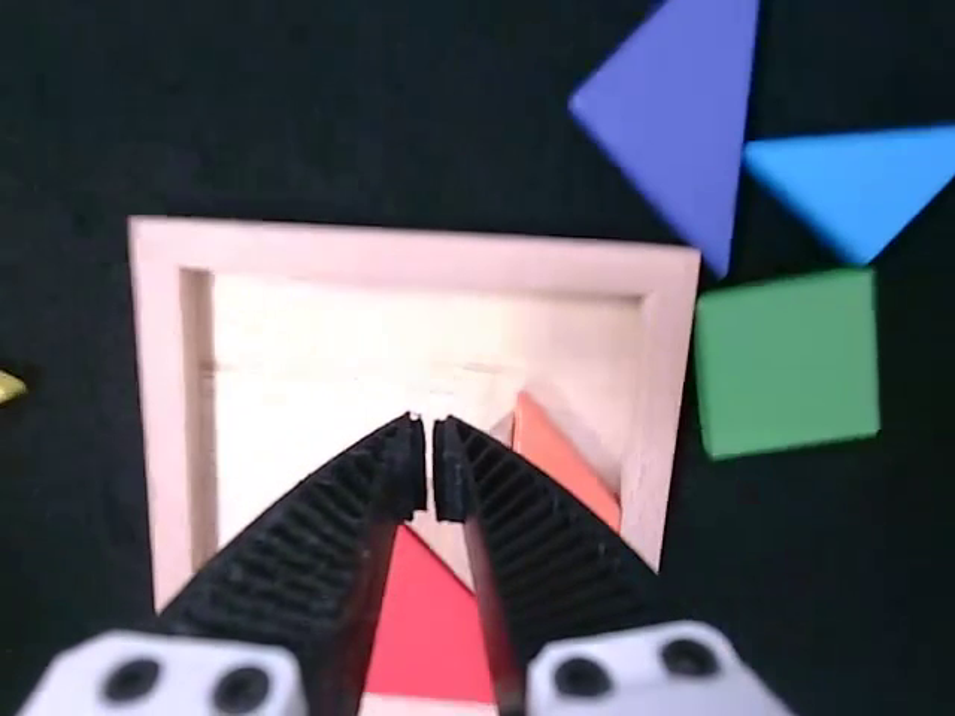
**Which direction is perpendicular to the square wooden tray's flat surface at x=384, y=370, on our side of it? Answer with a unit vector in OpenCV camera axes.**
(-0.09, 0.24, -0.97)

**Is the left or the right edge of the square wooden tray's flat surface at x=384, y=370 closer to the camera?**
The right edge.

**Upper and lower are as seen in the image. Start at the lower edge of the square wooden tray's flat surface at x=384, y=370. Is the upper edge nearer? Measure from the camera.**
Yes.

